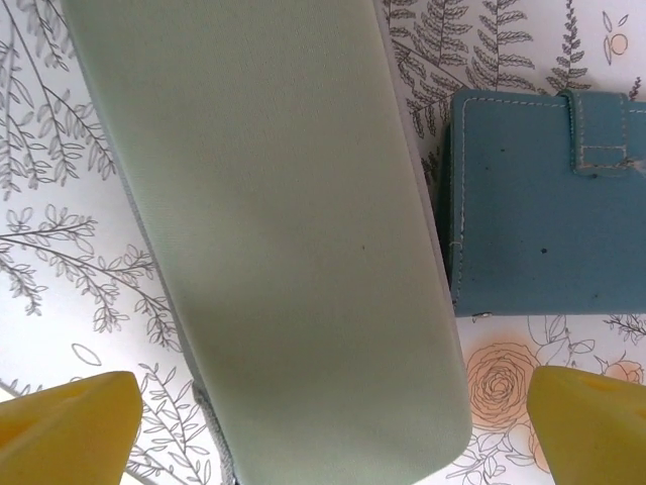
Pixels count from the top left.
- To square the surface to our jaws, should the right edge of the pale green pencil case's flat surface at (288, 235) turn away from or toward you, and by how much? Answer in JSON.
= {"turn": "toward", "degrees": 8}
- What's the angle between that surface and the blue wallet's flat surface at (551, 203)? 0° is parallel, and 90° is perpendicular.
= 2°
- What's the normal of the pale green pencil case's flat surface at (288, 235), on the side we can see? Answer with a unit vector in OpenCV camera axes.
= x=0.12, y=0.13, z=-0.98
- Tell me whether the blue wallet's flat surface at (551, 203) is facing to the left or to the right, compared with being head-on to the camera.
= right
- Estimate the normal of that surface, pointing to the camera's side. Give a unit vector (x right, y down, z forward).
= x=0.12, y=0.09, z=-0.99
